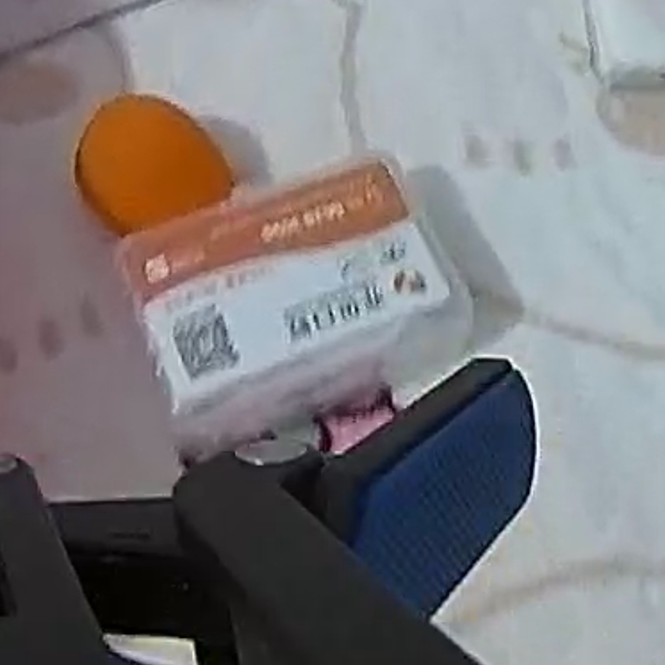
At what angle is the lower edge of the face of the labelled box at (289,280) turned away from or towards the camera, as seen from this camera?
29 degrees towards the camera

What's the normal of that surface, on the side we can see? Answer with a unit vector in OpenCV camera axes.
x=-0.03, y=-0.45, z=-0.89

